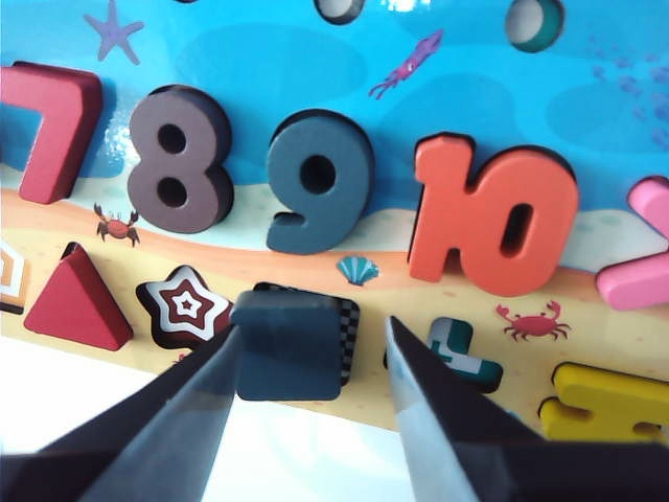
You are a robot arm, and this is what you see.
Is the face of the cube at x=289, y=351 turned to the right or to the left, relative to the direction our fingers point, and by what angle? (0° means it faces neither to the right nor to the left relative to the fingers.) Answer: left by 3 degrees
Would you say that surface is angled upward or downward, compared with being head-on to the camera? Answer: down
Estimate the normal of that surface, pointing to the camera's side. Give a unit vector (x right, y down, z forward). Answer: (-0.05, 0.31, -0.95)
